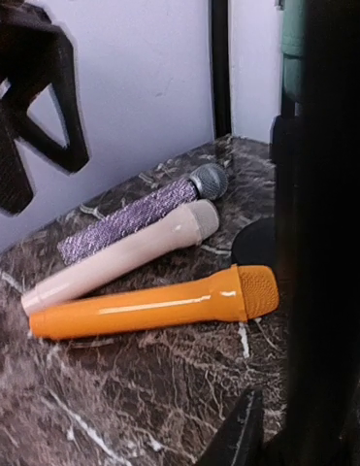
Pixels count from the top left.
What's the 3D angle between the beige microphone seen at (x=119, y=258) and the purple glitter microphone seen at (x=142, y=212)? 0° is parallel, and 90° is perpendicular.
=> 8°
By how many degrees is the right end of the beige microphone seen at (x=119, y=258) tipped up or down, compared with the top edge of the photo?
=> up by 27°
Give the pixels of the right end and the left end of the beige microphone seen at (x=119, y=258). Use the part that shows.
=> (x=216, y=210) and (x=24, y=309)
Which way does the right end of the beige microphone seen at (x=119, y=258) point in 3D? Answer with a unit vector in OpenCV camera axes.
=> [0.87, -0.42, 0.25]
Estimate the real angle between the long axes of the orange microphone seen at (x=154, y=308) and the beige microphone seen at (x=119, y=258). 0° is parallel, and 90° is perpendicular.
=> 29°
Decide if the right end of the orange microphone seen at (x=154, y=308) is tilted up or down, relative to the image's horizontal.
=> up
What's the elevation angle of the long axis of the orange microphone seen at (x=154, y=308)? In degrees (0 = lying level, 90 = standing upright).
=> 5°
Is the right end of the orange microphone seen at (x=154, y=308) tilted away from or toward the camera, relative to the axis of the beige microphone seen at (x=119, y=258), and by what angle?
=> toward by 22°
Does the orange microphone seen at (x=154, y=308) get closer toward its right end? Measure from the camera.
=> yes
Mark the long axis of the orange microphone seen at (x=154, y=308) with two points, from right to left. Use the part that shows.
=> (x=276, y=285) and (x=30, y=327)
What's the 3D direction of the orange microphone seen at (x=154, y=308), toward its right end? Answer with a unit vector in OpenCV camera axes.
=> [0.97, -0.18, -0.17]
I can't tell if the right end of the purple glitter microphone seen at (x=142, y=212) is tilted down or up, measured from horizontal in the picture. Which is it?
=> up
